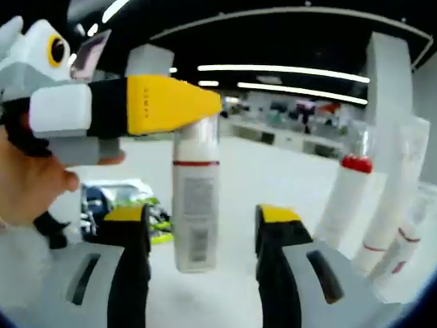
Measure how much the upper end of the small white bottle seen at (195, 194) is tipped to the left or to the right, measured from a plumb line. To the left by 7°
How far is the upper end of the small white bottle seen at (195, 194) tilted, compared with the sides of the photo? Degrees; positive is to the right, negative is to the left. 1
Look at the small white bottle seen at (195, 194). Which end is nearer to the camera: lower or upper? The upper end
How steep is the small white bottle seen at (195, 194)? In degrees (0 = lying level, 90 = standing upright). 79°
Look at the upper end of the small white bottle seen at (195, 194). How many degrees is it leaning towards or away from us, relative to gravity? Away from us by 8°
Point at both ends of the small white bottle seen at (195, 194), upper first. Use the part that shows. (197, 114) and (195, 273)
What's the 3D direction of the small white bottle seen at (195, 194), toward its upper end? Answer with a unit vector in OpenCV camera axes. (0.03, -0.99, -0.16)
